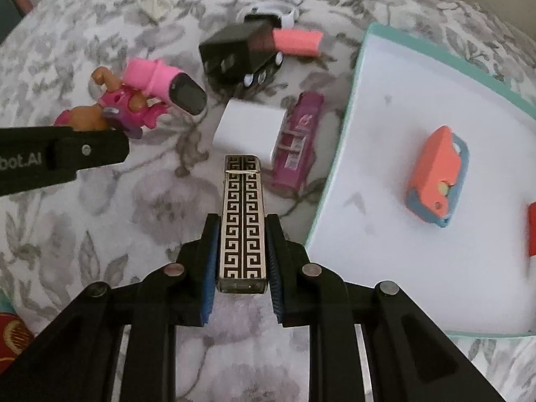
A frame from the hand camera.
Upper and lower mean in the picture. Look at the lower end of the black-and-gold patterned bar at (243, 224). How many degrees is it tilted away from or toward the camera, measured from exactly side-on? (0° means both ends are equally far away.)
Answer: toward by 44°
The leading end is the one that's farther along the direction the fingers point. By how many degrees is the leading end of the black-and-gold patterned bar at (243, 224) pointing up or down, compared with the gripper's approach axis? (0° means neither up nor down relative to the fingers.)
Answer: up by 20°
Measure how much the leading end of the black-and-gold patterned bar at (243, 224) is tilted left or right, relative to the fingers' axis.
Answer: right by 1°
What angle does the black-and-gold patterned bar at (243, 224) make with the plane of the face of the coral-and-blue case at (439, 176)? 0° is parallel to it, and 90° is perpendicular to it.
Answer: 32°
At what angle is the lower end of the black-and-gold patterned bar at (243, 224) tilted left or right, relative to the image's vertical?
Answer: left by 1°
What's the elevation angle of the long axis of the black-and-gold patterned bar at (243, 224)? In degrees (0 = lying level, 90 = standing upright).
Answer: 31°
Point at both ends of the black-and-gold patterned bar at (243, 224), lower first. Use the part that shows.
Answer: (242, 293) and (244, 154)
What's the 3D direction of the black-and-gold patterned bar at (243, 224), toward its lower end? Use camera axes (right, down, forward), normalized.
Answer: [0.07, 0.71, -0.71]
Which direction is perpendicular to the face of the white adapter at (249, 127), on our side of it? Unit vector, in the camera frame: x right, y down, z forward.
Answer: [-0.05, -0.22, -0.97]
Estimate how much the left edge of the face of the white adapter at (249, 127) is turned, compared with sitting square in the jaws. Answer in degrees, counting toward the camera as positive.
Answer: -9
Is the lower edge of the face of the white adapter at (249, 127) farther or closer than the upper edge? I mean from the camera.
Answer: closer
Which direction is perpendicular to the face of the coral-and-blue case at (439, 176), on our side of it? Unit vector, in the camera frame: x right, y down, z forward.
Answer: [-0.01, -0.21, -0.98]
